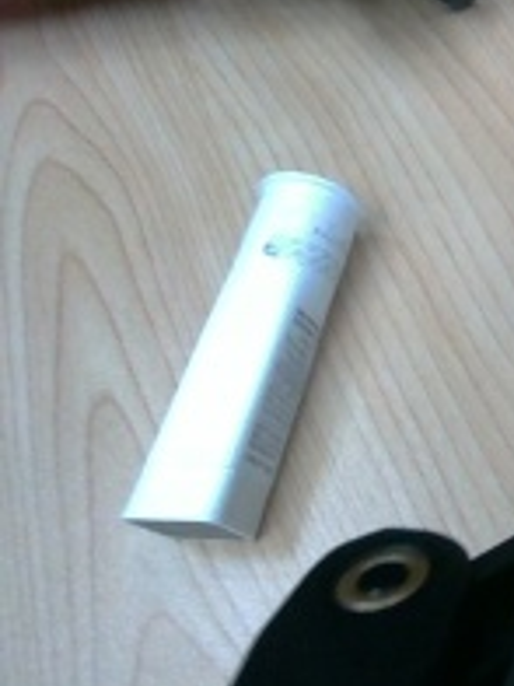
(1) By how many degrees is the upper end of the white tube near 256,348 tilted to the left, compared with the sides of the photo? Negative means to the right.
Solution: -21
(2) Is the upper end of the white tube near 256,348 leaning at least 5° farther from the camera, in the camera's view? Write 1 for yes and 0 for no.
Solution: 1
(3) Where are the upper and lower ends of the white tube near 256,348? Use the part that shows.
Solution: 320,180 and 184,536
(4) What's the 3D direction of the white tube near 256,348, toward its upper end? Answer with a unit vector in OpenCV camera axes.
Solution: (0.28, -0.90, 0.32)
